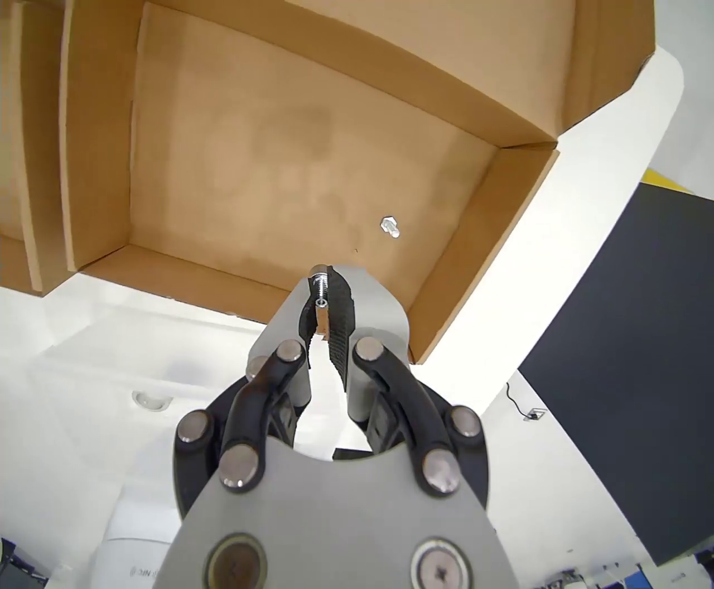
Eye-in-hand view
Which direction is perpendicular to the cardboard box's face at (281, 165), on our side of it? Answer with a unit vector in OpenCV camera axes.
[0.06, 0.51, -0.86]
